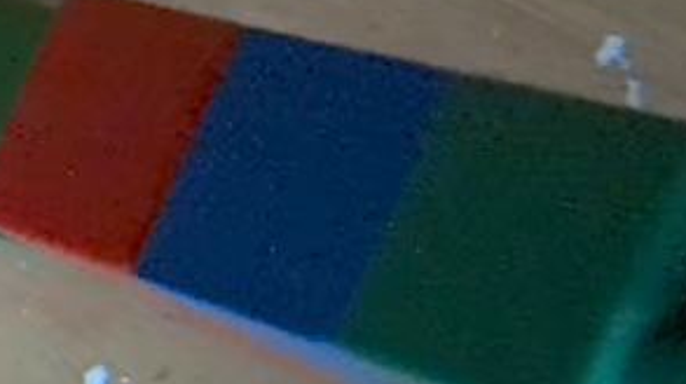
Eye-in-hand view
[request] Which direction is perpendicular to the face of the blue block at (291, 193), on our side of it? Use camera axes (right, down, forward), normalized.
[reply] [-0.44, -0.28, -0.86]
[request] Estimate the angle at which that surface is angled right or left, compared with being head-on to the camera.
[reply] Left by 28 degrees.
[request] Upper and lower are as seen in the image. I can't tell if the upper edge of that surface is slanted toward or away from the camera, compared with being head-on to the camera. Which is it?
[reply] Away from the camera.
